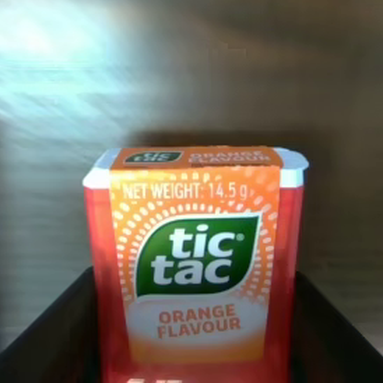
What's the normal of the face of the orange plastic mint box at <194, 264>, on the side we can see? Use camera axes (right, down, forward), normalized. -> [0.02, 0.29, -0.96]
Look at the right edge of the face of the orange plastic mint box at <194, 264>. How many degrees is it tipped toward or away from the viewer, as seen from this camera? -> 2 deg away from the viewer
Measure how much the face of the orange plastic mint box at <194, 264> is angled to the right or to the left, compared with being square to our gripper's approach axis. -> 5 deg to the right
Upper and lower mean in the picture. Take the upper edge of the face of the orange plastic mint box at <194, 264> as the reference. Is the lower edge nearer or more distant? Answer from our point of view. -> more distant
